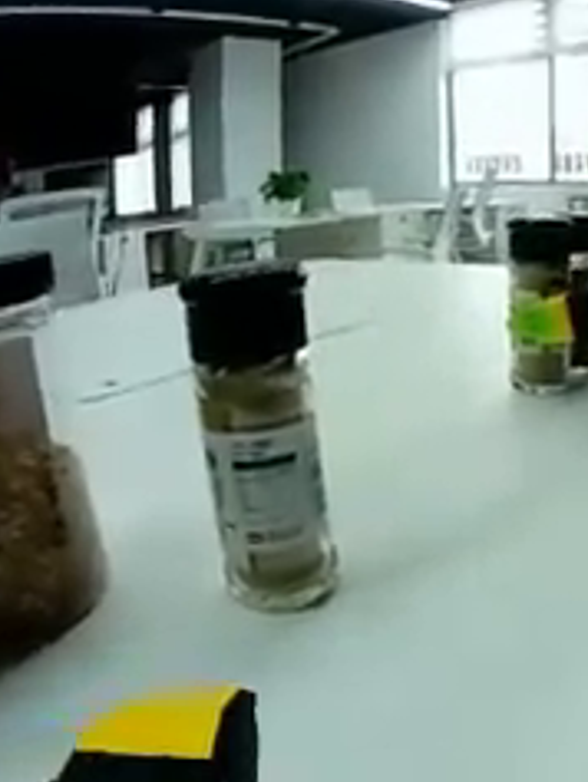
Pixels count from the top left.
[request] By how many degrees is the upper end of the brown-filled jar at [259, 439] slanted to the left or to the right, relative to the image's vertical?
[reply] left by 8°
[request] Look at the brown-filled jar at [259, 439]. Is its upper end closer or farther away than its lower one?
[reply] closer
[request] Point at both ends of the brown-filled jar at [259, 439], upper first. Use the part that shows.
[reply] [239, 266] and [290, 610]
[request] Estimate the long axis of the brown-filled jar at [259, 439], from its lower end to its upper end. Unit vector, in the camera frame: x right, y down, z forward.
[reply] (-0.11, -0.96, -0.25)
